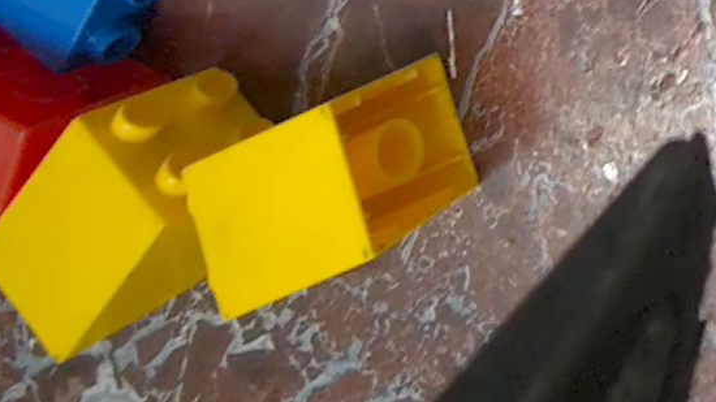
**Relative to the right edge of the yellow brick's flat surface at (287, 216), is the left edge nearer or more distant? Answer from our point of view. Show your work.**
Normal (right, down, forward): x=-0.65, y=0.34, z=-0.68
Result: More distant

